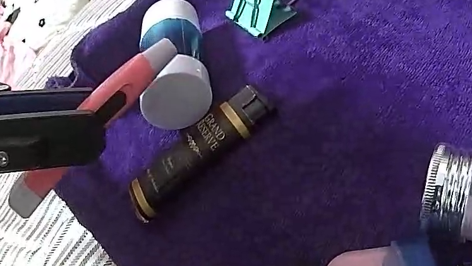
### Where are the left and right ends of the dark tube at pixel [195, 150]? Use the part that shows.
[131, 209] and [264, 95]

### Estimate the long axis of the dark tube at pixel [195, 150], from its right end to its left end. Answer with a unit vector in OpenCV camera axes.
[-0.79, 0.62, -0.01]

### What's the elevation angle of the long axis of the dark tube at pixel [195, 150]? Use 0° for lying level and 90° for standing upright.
1 deg.

